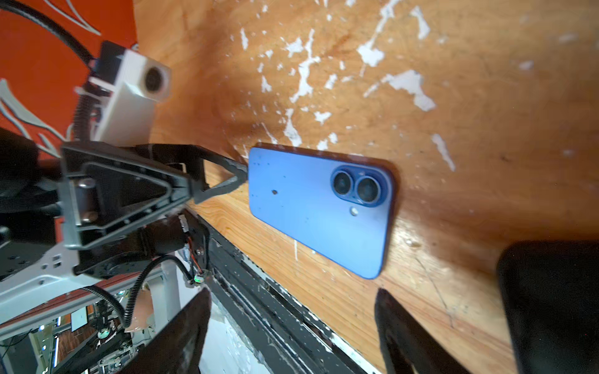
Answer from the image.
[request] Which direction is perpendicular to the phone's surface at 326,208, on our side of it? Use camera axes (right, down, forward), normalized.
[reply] x=-0.68, y=0.16, z=-0.71
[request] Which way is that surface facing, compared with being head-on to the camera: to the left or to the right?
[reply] left
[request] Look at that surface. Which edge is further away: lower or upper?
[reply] lower
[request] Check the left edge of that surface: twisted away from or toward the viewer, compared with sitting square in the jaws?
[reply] away
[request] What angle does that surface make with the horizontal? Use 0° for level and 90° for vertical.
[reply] 1 deg
